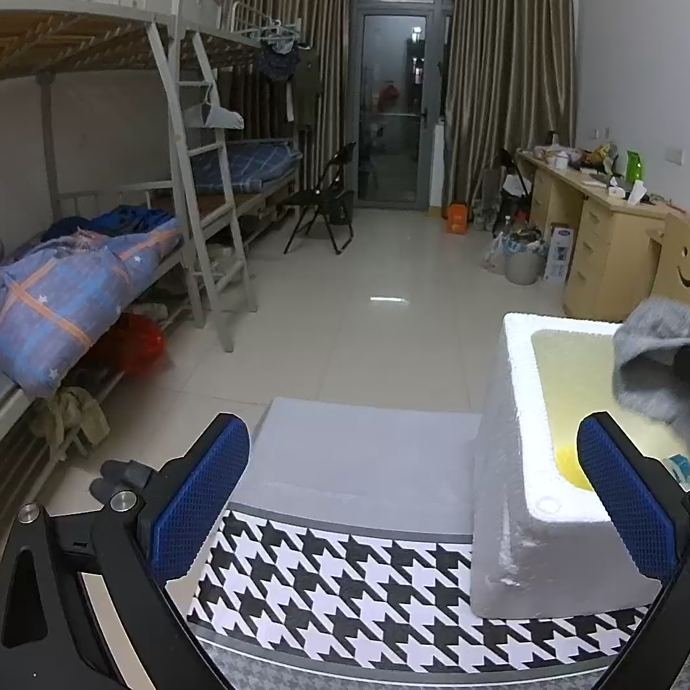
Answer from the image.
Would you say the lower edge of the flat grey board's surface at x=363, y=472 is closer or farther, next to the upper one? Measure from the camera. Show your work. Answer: Normal (right, down, forward): [-0.03, -0.82, -0.57]
Result: closer
